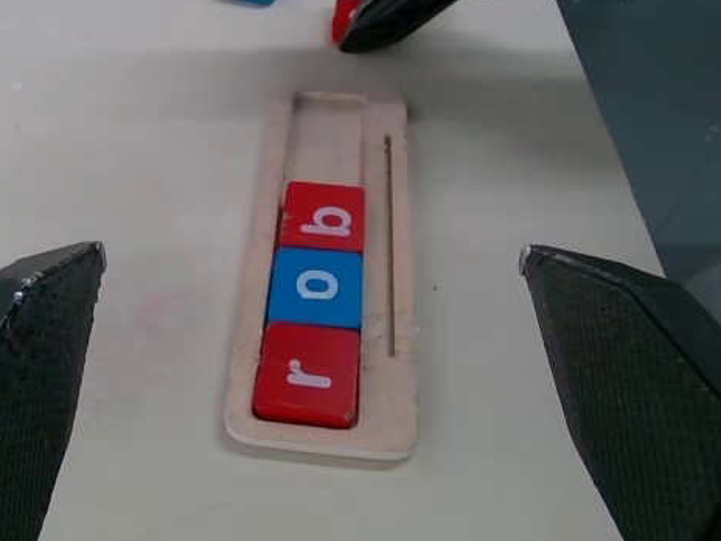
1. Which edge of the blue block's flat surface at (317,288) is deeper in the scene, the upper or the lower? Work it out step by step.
Normal (right, down, forward): [0.12, -0.57, -0.82]
Result: the upper edge
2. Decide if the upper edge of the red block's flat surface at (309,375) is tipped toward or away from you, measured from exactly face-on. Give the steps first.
Normal (right, down, forward): [0.13, -0.56, -0.82]
Result: away from me
